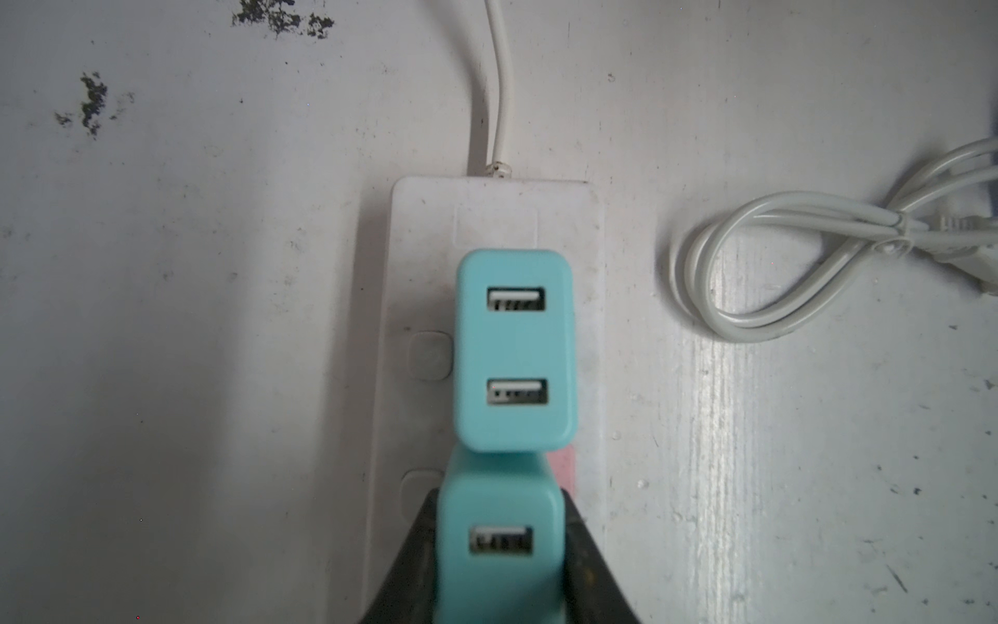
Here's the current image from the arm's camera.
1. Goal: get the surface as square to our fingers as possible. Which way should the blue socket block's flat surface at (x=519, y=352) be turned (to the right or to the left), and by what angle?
0°.
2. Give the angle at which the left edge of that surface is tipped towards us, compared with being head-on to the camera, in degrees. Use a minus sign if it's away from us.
4
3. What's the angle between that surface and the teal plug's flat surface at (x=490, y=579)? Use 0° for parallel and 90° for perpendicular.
5°.
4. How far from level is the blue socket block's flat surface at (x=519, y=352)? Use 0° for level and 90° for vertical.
2°.
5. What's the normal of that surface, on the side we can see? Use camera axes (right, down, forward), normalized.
[0.02, -0.14, -0.99]
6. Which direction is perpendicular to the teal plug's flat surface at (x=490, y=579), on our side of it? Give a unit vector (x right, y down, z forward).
[0.01, -0.05, -1.00]
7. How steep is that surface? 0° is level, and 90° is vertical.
3°.
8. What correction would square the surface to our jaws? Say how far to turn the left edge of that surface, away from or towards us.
0°.
